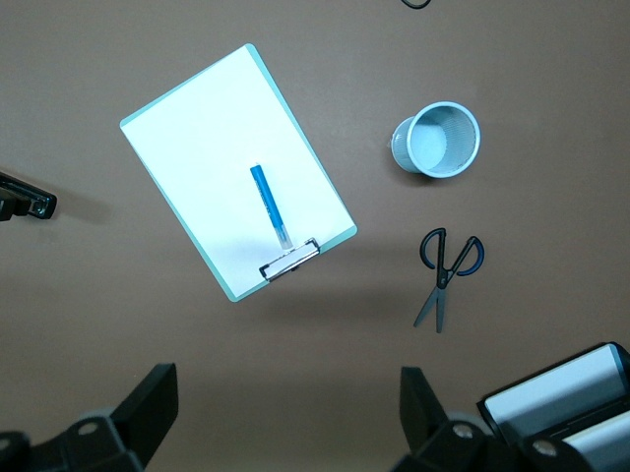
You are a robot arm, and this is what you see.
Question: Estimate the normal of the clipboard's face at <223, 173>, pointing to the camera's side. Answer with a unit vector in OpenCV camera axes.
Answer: (0.01, 0.14, -0.99)

